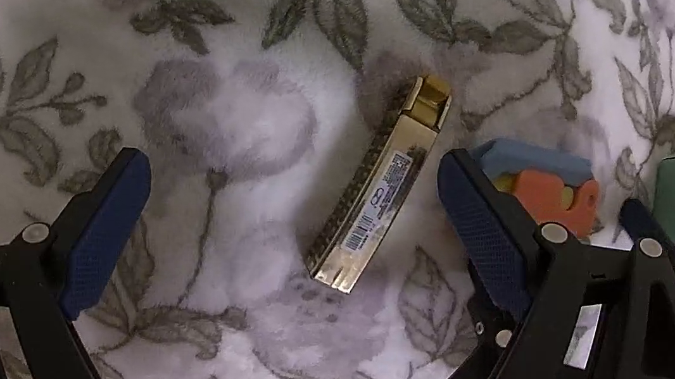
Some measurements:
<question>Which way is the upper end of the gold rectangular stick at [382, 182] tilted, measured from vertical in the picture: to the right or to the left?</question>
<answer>Right.</answer>
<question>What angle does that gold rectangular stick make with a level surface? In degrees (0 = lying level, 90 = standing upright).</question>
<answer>1°.</answer>
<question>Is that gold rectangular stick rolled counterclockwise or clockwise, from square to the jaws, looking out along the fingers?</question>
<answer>CW.</answer>
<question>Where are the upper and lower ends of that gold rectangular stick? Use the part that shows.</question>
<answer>[434, 76] and [322, 283]</answer>
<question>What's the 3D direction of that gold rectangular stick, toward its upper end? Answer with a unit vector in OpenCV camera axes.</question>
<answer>(0.48, -0.88, -0.05)</answer>
